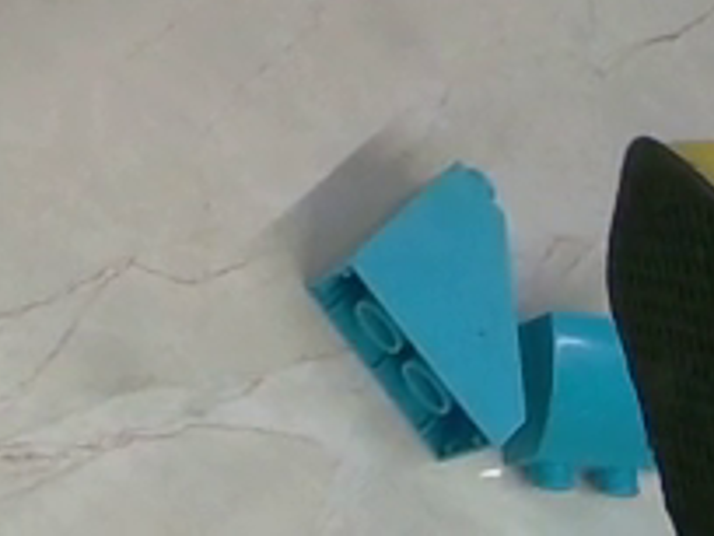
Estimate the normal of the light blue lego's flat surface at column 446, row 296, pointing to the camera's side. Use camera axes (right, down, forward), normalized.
[0.35, -0.21, -0.91]

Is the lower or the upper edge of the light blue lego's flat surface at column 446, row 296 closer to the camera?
lower

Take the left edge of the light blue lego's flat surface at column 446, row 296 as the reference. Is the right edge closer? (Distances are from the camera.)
no

